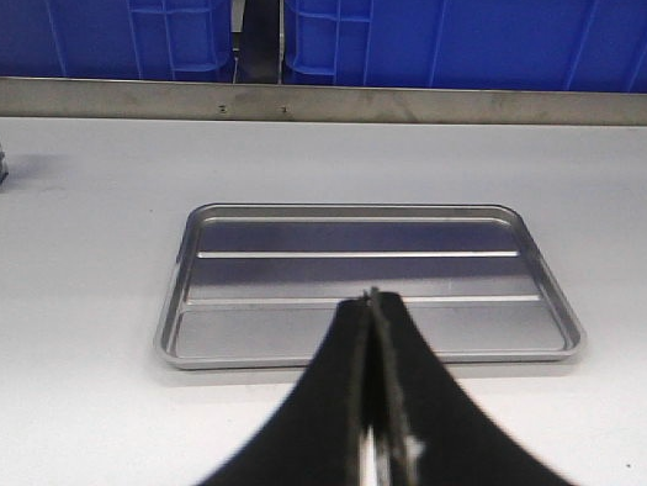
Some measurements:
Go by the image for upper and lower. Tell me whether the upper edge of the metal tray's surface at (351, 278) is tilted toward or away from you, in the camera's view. Away from me
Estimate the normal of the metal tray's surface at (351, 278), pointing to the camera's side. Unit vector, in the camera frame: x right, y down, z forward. (0.04, -0.79, -0.61)
